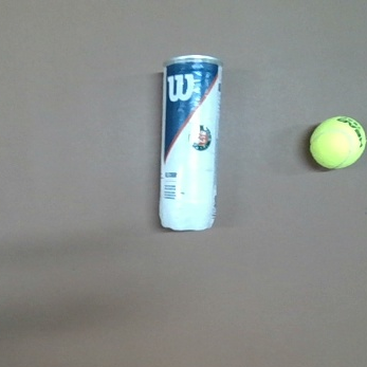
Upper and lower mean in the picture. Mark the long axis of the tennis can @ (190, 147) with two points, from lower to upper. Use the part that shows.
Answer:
(184, 230) and (196, 55)
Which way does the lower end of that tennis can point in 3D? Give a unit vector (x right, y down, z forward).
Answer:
[-0.06, 1.00, 0.03]
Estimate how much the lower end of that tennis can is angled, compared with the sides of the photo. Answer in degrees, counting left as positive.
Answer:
4
